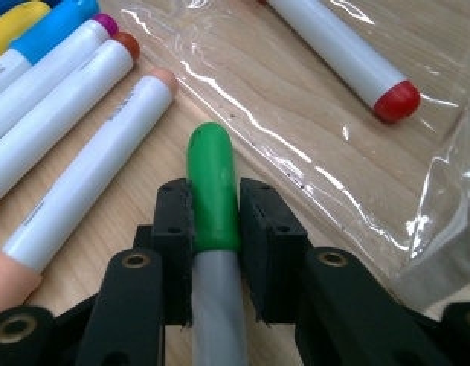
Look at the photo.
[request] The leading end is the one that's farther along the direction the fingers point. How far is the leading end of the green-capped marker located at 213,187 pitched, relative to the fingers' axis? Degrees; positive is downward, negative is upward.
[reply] -42
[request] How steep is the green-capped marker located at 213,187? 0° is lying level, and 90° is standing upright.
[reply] 3 degrees.
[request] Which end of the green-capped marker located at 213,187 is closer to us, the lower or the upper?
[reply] The lower end.
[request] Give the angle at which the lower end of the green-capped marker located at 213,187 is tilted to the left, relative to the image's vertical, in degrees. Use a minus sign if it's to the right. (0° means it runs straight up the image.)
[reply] -3
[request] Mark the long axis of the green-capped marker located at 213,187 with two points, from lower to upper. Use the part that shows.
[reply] 217,252 and 209,122
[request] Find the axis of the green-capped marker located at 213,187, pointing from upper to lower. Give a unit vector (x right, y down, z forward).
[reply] [0.08, 0.86, -0.50]
